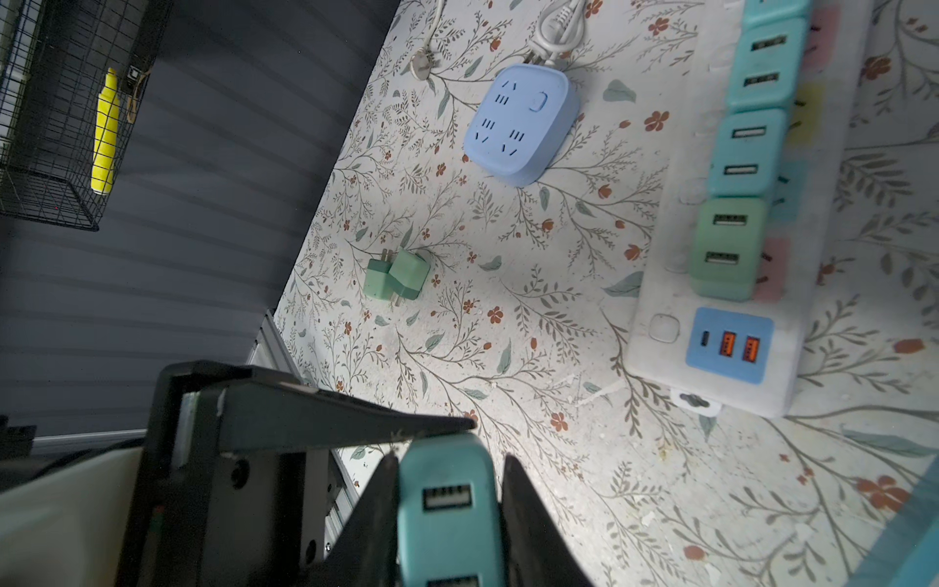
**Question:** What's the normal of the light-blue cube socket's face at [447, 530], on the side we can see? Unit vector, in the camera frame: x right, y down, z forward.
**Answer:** [0.13, -0.31, -0.94]

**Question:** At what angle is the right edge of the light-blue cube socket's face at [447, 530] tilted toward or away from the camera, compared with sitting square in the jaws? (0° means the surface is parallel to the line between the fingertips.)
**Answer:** away from the camera by 4°

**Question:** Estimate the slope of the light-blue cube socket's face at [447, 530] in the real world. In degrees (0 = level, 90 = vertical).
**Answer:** 45°

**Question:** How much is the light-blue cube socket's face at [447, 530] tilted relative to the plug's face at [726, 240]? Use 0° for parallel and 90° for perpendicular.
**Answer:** 46°

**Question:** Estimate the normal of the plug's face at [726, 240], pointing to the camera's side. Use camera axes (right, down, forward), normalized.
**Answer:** [-0.62, -0.17, -0.77]

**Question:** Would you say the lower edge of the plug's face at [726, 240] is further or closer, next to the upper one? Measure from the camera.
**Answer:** closer

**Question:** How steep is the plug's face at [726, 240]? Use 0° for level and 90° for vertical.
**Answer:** 1°

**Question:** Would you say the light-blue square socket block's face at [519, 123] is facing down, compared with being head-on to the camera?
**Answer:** no

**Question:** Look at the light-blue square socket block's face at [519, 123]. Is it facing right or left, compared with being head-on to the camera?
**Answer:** left

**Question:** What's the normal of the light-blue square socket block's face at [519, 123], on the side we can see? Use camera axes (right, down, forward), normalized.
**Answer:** [-0.60, -0.18, -0.78]

